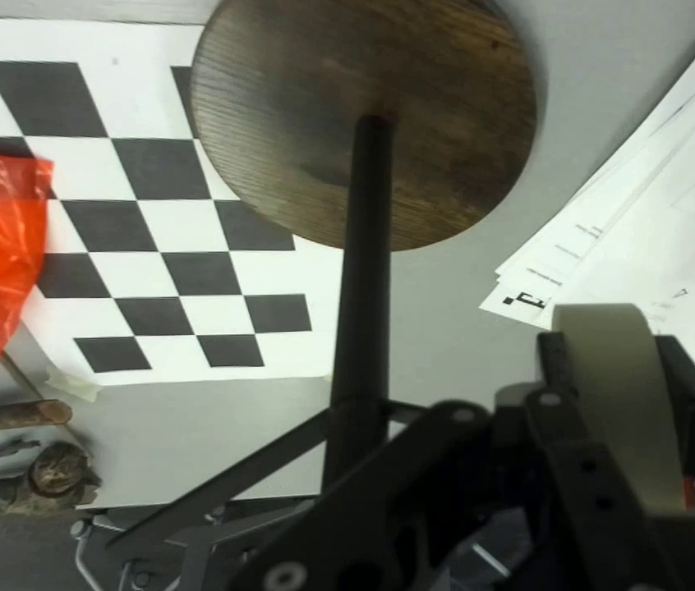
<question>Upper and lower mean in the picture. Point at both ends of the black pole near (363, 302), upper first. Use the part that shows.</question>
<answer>(372, 115) and (354, 491)</answer>
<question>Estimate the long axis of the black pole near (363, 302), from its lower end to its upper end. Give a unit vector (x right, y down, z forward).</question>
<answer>(0.05, -0.72, 0.69)</answer>
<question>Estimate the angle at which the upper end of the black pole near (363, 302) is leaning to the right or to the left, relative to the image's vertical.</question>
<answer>right by 3°</answer>
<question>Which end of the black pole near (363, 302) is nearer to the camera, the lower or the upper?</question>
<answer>lower</answer>
